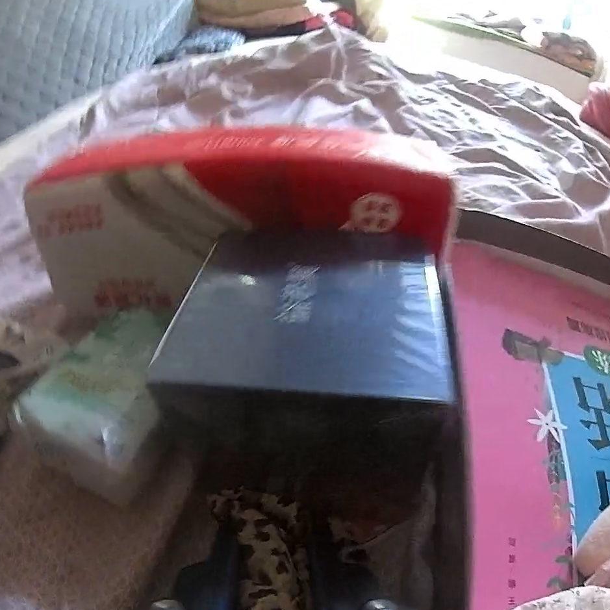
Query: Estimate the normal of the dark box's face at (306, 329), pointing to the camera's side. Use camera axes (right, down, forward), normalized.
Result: [-0.05, -0.77, -0.63]
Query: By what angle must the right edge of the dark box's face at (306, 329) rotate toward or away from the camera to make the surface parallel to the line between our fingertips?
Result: turn it 6° away from the camera
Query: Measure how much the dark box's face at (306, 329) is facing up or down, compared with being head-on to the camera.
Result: 47° up
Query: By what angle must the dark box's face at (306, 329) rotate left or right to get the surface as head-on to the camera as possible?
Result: turn it 4° right
